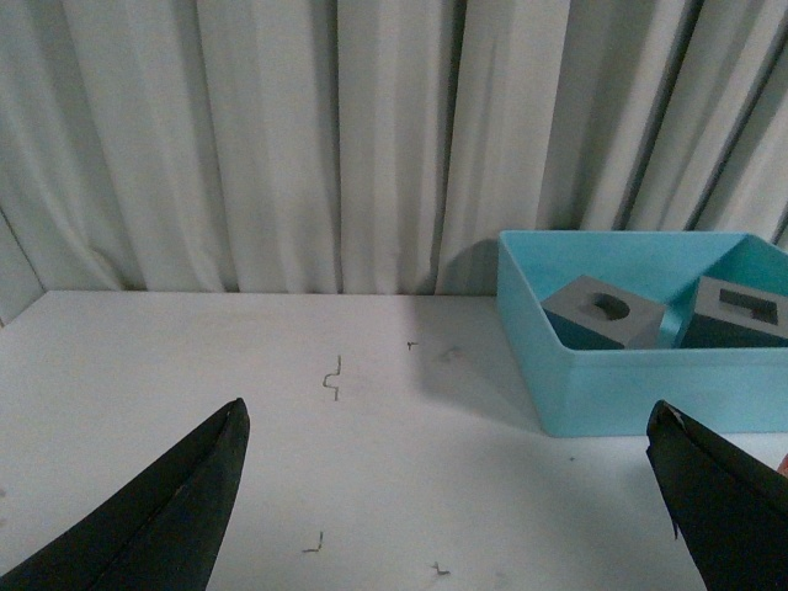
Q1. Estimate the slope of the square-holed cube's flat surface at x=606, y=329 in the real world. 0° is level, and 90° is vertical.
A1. 2 degrees

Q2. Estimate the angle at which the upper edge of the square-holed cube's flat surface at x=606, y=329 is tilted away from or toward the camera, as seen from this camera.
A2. 57 degrees away from the camera

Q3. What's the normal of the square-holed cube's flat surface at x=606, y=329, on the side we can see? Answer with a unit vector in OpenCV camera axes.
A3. [0.03, -0.84, -0.54]

